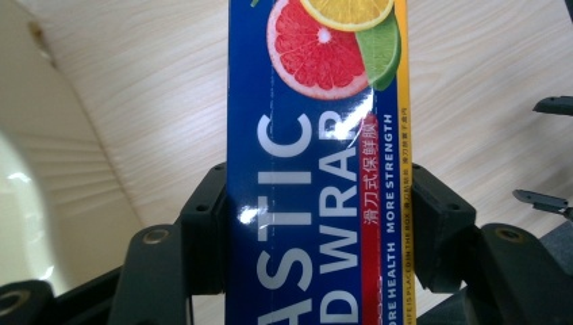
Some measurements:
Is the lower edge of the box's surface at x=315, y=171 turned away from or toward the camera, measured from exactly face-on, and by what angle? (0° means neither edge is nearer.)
2 degrees toward the camera
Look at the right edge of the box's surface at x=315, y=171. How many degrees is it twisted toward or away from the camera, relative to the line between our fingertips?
2 degrees away from the camera
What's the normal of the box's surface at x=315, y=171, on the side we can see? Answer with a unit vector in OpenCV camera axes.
[0.03, -0.07, -1.00]
